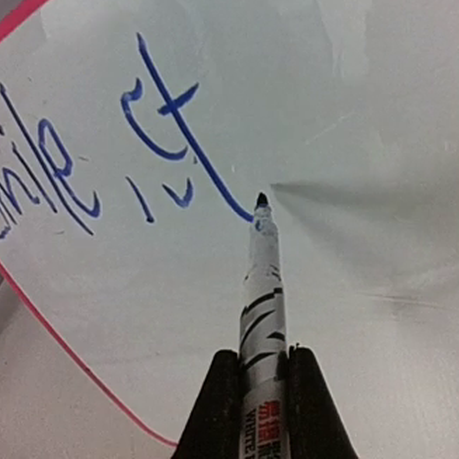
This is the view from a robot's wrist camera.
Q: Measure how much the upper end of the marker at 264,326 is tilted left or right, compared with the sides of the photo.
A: 1° right
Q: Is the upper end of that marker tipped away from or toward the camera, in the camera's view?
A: away
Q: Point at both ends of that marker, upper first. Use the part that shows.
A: 265,194 and 262,458
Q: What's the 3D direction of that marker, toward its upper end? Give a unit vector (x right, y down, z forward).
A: [0.07, -0.59, 0.81]
